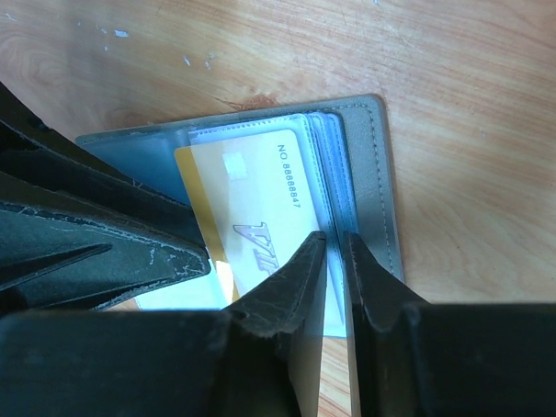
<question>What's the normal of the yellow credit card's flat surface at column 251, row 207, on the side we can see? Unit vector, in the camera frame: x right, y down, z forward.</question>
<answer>(-0.44, 0.41, -0.80)</answer>
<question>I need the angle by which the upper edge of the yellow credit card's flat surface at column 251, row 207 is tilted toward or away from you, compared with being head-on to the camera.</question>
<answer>28° toward</answer>
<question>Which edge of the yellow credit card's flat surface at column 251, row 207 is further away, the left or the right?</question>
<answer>left</answer>
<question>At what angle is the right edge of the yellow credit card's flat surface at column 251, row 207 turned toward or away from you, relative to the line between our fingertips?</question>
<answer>18° toward</answer>
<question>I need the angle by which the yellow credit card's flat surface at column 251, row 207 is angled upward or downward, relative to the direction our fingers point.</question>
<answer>27° up</answer>
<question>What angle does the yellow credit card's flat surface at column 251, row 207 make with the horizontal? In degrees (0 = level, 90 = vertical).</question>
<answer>7°</answer>
